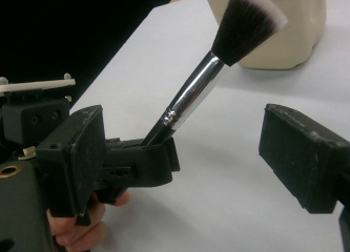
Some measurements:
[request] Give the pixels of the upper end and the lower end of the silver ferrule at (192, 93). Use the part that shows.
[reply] (220, 59) and (165, 125)
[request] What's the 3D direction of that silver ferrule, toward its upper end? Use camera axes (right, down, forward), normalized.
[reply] [0.60, -0.69, -0.40]
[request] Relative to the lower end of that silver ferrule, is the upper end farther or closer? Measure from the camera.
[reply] closer
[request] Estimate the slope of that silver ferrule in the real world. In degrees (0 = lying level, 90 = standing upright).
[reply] 20 degrees
